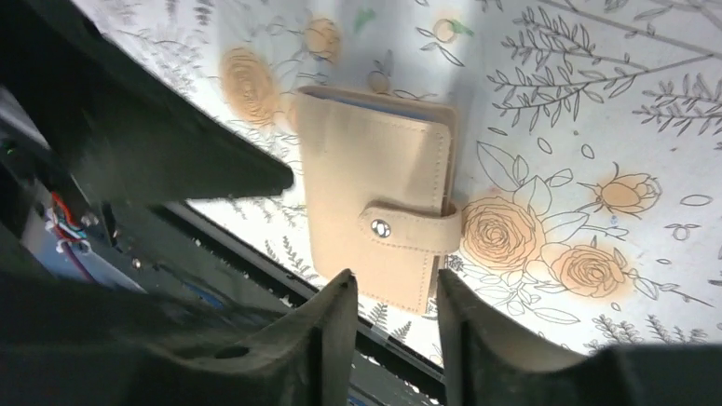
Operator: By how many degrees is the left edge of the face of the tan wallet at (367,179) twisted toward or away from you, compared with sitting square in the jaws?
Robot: away from me by 28°
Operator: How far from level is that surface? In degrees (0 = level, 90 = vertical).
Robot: 3°
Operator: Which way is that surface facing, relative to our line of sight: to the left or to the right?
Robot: to the left
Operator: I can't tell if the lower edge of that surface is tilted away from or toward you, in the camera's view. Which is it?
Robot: away from me
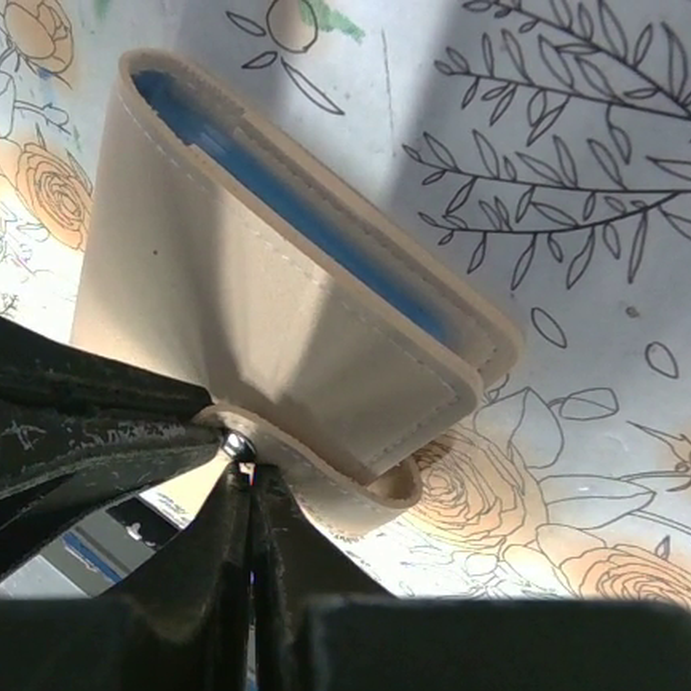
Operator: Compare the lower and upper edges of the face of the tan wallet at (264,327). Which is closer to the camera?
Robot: the upper edge
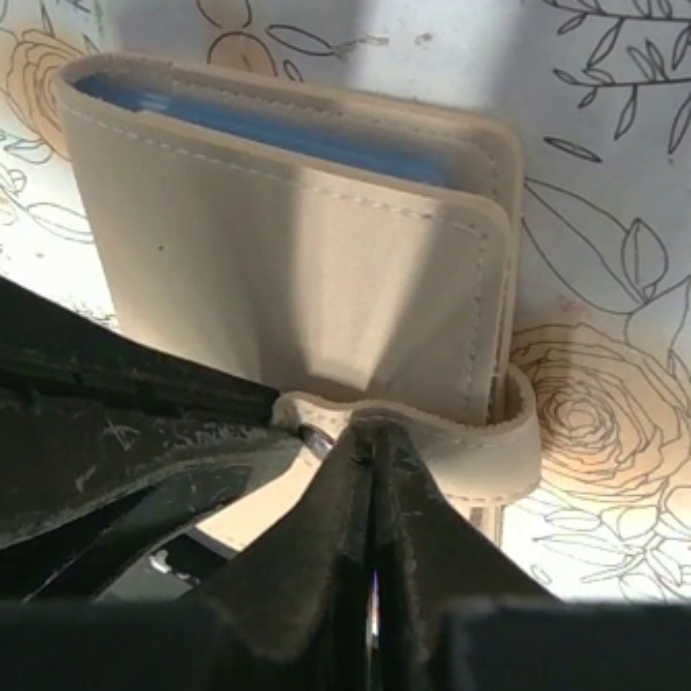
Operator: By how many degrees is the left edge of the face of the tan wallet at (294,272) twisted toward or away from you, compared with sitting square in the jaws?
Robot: away from me by 26°
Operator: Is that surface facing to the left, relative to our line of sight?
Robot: yes
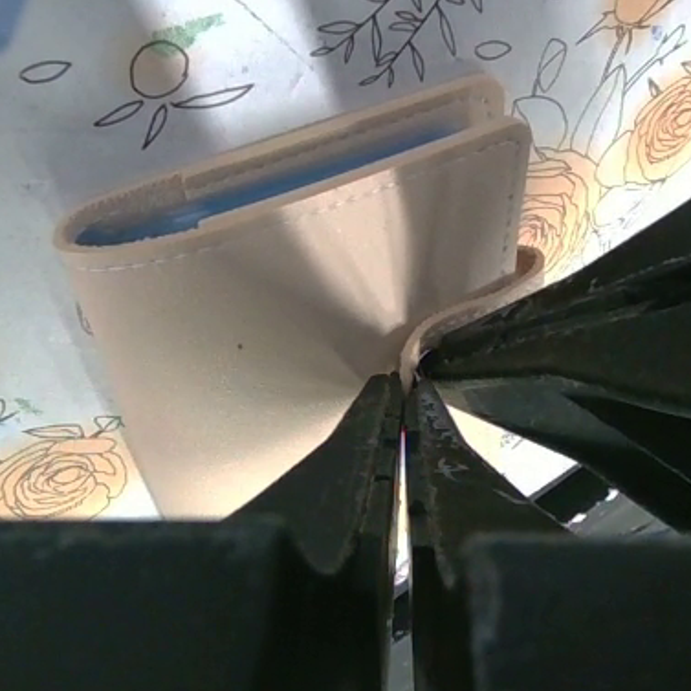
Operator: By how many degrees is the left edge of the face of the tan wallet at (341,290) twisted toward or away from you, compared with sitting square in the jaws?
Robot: toward me by 32°
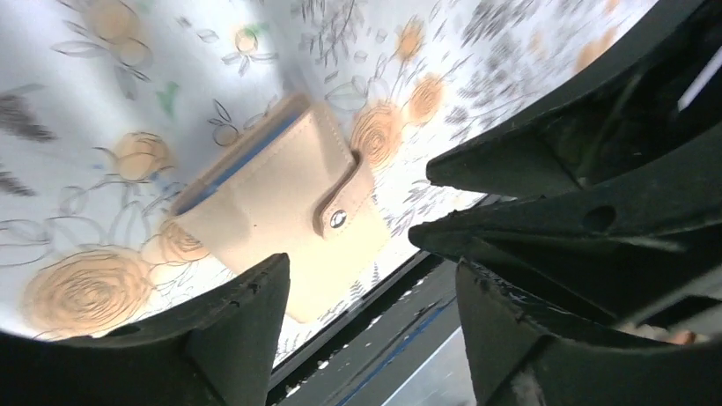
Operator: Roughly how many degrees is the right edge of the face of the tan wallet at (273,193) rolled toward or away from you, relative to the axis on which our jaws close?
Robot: away from me by 38°
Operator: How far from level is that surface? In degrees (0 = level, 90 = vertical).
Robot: 6°
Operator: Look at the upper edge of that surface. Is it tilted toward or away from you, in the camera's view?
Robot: toward me
